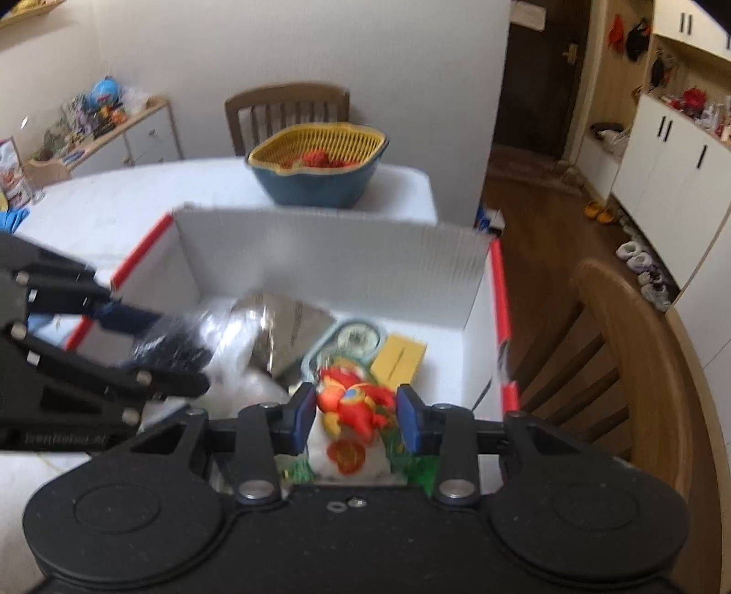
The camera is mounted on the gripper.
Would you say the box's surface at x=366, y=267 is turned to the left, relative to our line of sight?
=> yes
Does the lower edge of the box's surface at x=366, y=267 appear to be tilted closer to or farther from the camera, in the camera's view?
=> farther from the camera
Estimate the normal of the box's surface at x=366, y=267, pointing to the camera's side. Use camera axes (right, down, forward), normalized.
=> (-0.18, 0.67, -0.72)
